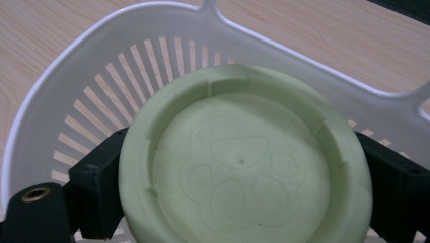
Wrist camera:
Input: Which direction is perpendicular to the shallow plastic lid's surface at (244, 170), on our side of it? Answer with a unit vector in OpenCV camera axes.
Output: x=0.02, y=-0.45, z=-0.89
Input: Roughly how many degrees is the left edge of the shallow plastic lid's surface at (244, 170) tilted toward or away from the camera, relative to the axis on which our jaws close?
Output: Toward the camera by 1°.
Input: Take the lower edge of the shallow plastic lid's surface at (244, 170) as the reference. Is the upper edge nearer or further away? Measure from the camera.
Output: Further away.
